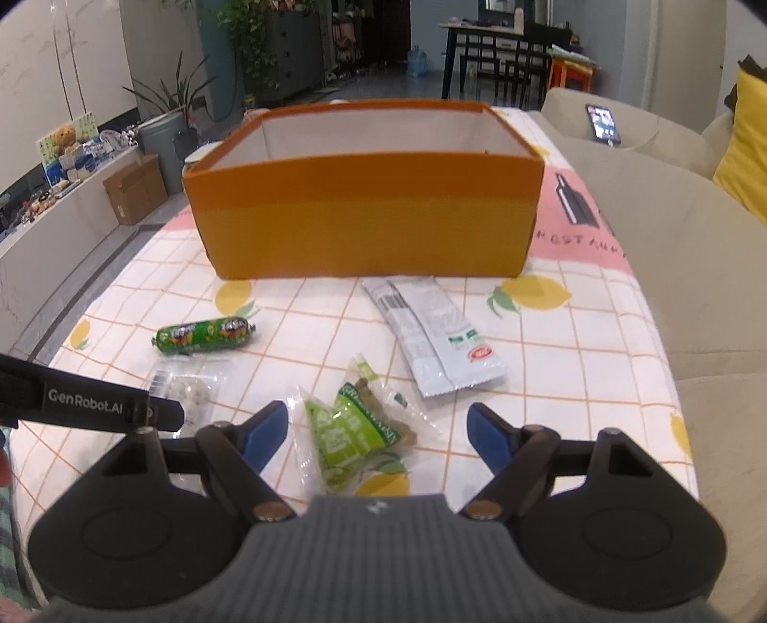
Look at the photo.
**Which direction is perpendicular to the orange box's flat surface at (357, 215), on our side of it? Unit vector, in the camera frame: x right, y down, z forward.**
(-0.03, 0.70, -0.71)

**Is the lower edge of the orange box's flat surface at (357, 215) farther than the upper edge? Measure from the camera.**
yes

